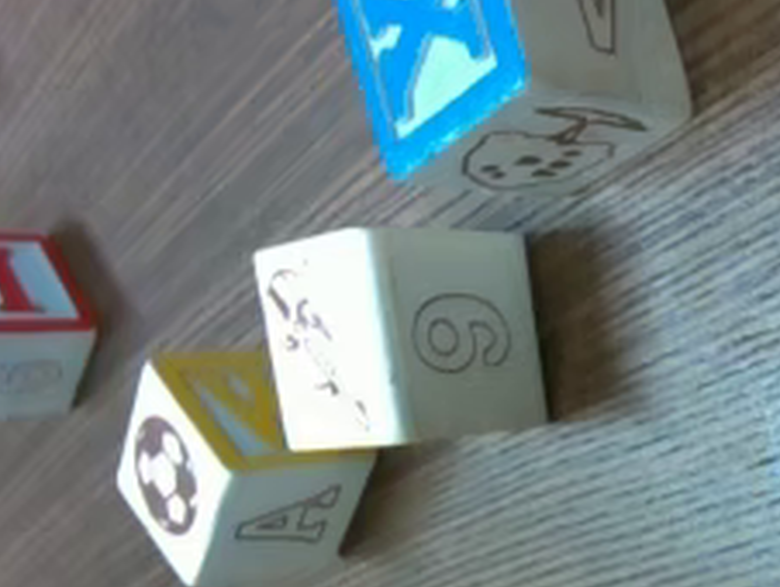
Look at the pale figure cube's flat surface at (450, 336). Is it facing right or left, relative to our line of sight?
right
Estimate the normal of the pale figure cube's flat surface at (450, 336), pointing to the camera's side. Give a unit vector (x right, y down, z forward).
x=0.58, y=-0.13, z=-0.81
